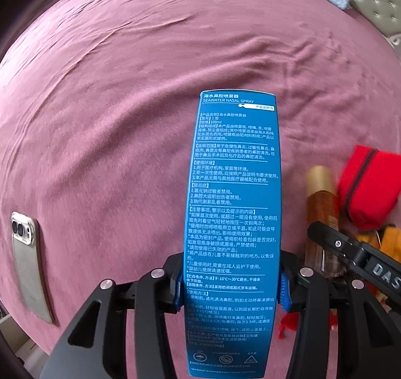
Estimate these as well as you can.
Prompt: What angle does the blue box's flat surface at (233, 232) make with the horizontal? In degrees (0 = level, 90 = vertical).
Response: 15 degrees

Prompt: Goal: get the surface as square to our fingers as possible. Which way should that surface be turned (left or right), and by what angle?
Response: 0 degrees

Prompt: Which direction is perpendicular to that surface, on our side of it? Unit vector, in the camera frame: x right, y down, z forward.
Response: [-0.16, -0.20, -0.97]

